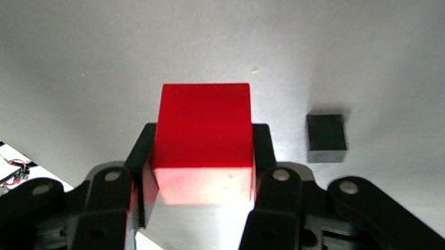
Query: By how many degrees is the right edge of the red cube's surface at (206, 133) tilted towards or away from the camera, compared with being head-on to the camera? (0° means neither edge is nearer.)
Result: 3° towards.
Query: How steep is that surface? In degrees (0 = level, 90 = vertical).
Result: 85°.
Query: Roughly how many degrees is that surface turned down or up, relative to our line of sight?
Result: 27° up.
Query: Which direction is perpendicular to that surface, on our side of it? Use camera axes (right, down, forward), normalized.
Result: x=-0.02, y=-0.48, z=-0.88
